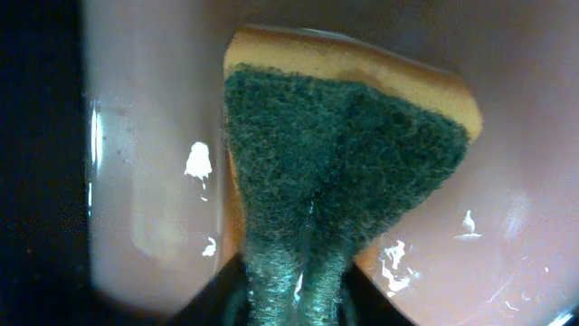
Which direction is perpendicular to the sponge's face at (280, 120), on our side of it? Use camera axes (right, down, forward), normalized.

x=-0.10, y=0.40, z=-0.91

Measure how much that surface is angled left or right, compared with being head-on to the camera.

Left by 8 deg.

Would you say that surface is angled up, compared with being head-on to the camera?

No.

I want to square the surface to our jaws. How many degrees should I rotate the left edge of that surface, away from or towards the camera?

Turn it towards the camera by 5 deg.

